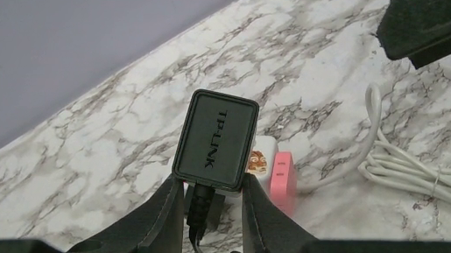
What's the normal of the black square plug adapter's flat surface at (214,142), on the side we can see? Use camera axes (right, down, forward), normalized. [-0.03, -0.31, -0.95]
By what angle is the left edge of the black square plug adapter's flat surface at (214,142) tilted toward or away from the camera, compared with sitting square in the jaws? 1 degree away from the camera
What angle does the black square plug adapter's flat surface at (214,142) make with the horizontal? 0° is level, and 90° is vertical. 23 degrees
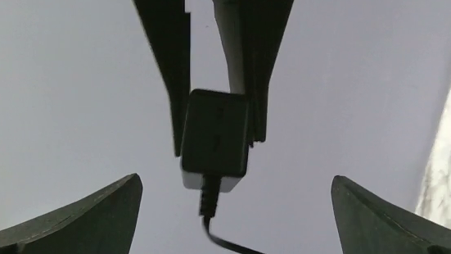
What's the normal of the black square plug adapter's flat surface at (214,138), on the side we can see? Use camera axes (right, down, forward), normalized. [0.00, -0.23, -0.97]
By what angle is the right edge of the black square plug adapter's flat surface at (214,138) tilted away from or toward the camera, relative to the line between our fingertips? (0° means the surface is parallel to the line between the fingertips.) 5 degrees away from the camera
